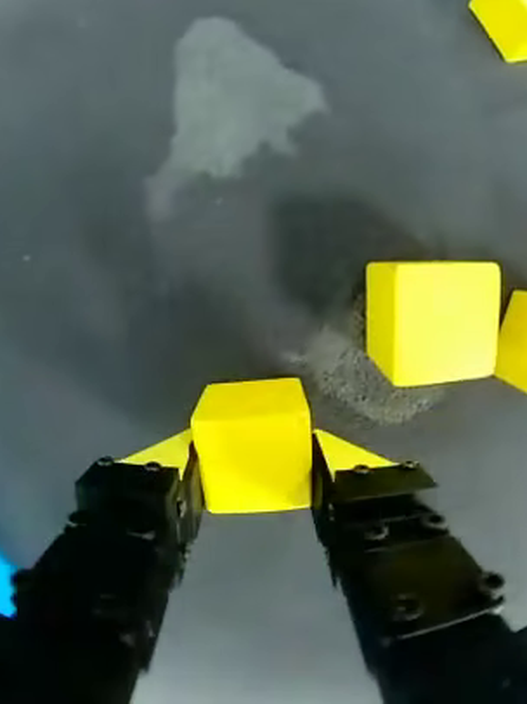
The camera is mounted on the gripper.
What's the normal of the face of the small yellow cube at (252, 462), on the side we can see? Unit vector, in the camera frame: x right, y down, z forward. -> [0.00, 0.25, -0.97]
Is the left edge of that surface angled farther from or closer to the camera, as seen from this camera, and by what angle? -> 2 deg farther
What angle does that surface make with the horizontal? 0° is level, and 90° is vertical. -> 2 deg
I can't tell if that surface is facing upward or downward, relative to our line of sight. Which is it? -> down
